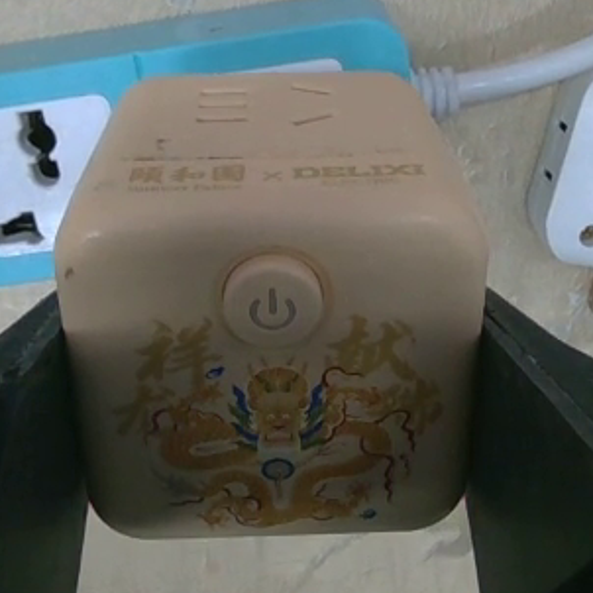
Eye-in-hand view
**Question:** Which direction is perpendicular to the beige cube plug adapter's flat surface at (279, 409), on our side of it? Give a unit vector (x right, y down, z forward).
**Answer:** x=0.03, y=0.44, z=-0.90

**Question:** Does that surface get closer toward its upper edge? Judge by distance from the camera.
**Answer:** yes

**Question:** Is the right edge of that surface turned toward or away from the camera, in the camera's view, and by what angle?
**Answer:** 1 degree away

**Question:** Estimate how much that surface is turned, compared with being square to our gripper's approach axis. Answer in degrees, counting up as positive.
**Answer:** 29

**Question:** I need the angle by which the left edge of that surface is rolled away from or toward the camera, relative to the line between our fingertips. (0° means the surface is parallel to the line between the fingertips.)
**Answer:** 1 degree toward

